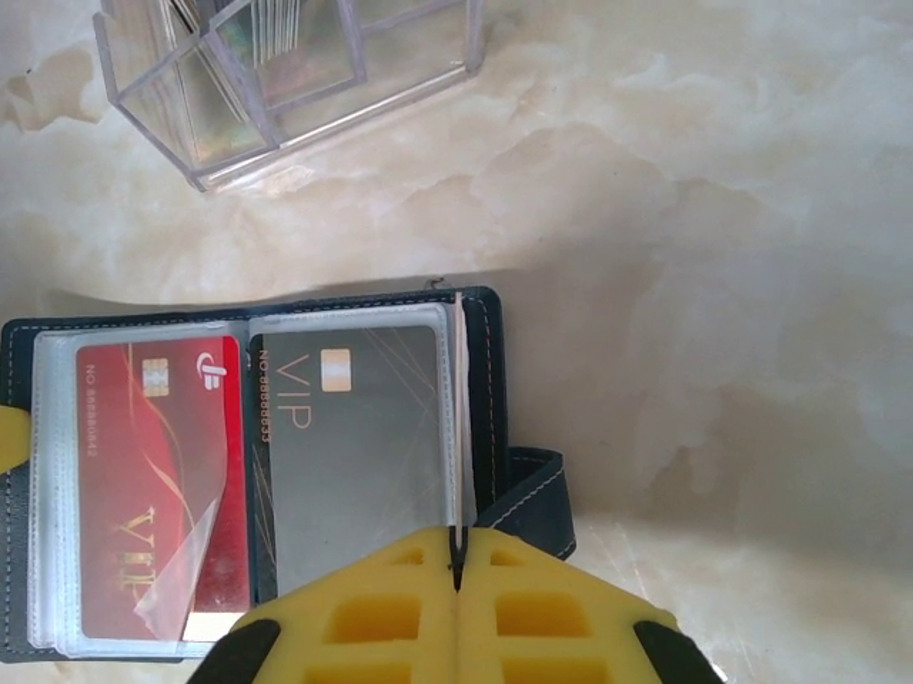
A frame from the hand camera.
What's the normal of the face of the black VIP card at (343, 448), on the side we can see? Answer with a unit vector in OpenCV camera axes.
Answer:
(-0.26, -0.05, -0.96)
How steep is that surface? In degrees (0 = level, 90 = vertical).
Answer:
2°.
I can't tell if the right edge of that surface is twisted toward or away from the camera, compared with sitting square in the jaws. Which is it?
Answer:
Toward.
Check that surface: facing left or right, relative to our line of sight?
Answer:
Left.
